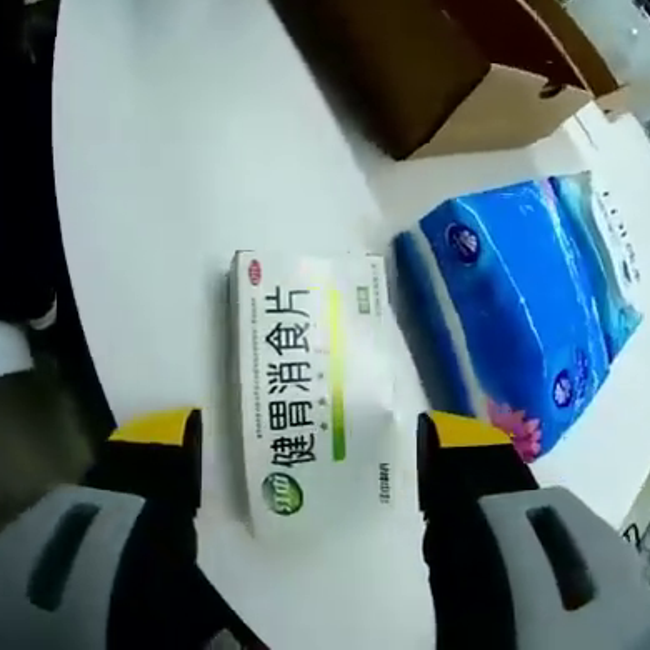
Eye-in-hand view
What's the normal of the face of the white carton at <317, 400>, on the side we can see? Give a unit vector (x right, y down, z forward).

(0.33, -0.04, -0.94)

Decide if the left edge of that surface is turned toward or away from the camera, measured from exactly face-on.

toward

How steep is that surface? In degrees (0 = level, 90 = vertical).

4°

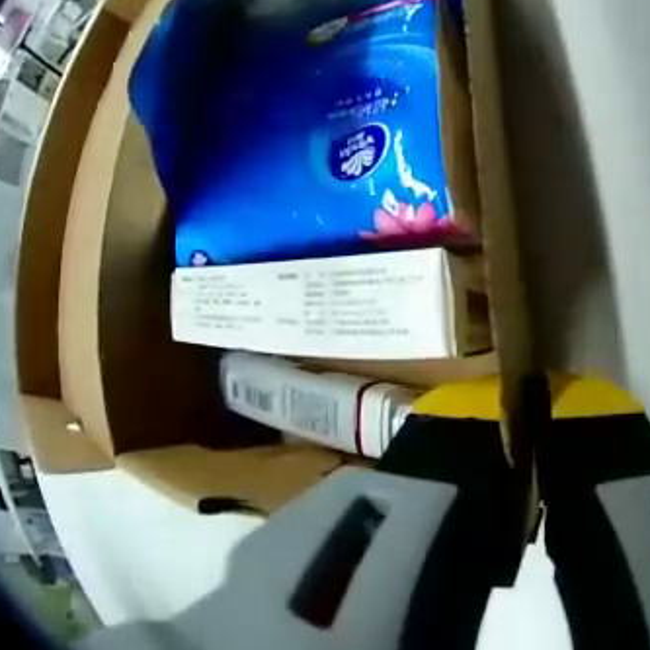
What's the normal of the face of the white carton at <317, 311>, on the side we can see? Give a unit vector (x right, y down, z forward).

(-0.57, -0.03, -0.82)

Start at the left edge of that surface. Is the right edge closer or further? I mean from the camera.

closer

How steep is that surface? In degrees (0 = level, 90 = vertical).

0°

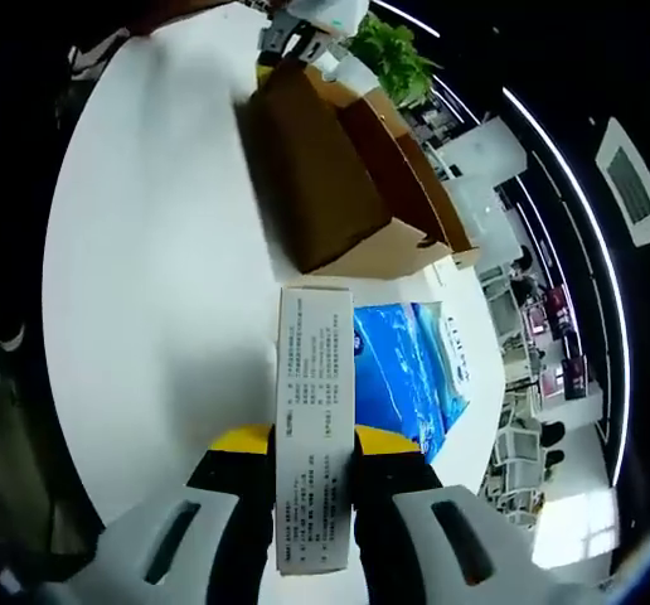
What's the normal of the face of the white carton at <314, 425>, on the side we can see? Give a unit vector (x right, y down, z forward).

(0.12, -0.36, -0.93)

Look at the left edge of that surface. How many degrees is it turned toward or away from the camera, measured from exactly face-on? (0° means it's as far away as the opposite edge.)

5° toward

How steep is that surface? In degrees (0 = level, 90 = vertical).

37°

